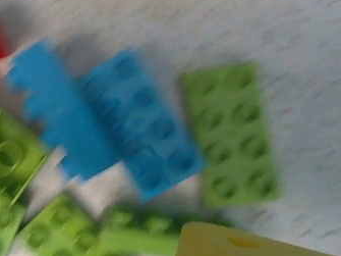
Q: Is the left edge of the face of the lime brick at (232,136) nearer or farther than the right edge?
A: nearer
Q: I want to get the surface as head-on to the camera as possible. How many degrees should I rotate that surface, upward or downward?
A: turn it up by 1 degree
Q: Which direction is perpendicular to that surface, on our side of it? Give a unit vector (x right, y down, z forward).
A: x=0.17, y=-0.01, z=-0.98
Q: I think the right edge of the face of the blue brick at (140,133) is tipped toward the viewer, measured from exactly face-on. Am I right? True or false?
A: false
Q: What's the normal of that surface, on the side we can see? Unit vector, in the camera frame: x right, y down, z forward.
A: x=0.24, y=-0.01, z=-0.97
